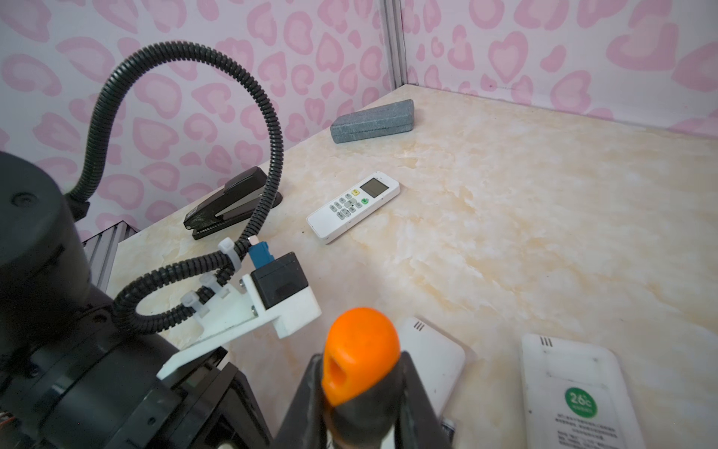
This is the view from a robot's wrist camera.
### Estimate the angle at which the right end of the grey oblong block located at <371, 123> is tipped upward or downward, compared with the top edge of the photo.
upward by 12 degrees

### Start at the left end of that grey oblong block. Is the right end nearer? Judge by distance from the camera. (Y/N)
Y

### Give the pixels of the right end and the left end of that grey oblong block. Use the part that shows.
<414, 114> and <330, 132>

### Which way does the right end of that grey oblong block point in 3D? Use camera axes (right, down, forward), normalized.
[0.96, -0.09, -0.26]

